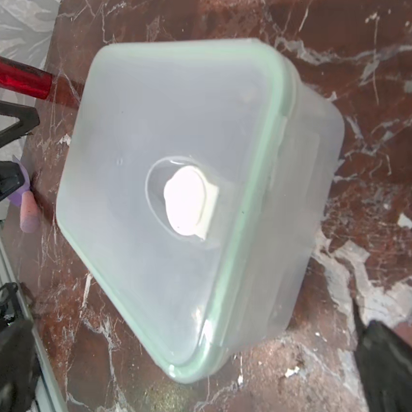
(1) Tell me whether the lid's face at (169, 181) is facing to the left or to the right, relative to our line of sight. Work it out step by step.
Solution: Normal (right, down, forward): [-0.71, -0.09, -0.70]
Result: Left.
